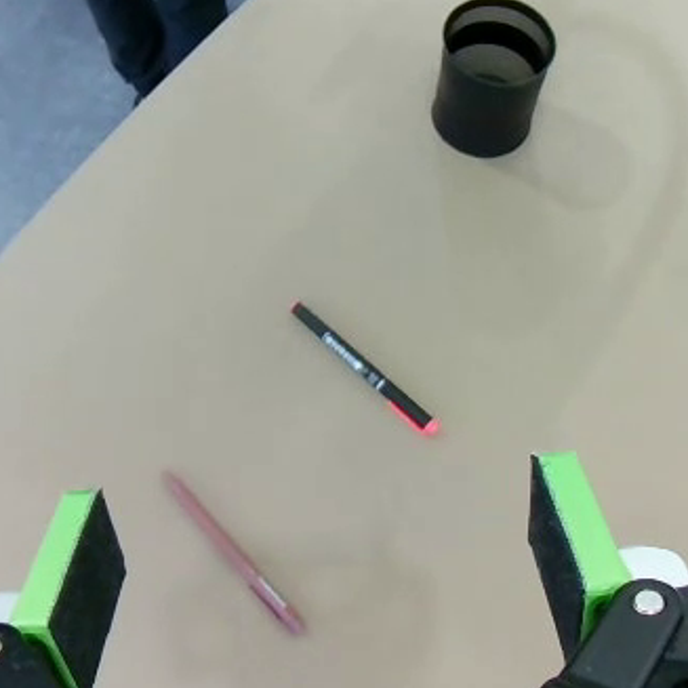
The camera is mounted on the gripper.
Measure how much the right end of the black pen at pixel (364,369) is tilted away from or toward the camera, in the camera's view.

Toward the camera by 10°.

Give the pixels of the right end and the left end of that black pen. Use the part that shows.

(435,433) and (293,305)

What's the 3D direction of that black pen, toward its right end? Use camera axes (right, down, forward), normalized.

x=0.73, y=0.65, z=-0.21

